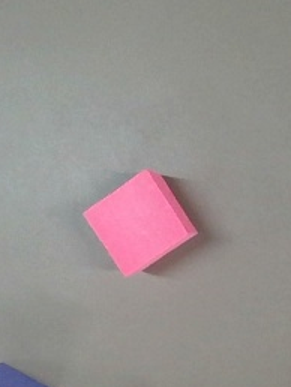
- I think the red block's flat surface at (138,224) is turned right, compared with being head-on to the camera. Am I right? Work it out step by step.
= Normal (right, down, forward): [-0.20, -0.04, -0.98]
Result: No.
